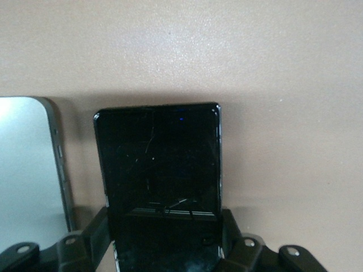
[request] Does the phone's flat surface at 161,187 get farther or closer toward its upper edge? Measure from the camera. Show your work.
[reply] Normal (right, down, forward): [-0.06, 0.22, -0.97]
Result: closer
